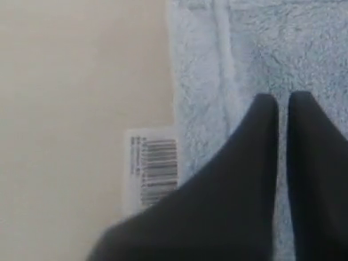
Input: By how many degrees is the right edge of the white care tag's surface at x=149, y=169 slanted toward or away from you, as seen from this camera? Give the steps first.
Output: Normal (right, down, forward): x=-0.33, y=0.05, z=-0.94
Result: 22 degrees toward
